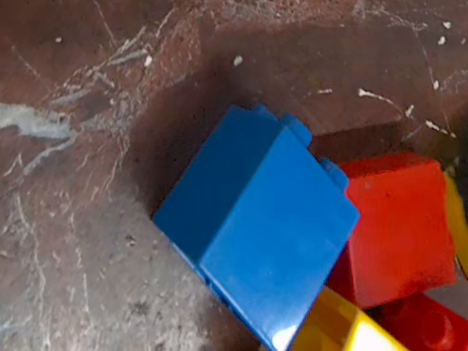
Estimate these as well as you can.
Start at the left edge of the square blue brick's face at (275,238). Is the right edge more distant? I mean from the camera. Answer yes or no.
yes
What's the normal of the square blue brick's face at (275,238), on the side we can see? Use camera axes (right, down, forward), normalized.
[0.48, 0.22, -0.85]
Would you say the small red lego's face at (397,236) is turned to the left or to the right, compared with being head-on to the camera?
right
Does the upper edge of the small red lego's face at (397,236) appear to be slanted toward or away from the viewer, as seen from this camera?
toward
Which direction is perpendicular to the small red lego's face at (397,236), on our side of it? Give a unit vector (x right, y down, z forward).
[0.45, 0.24, -0.86]
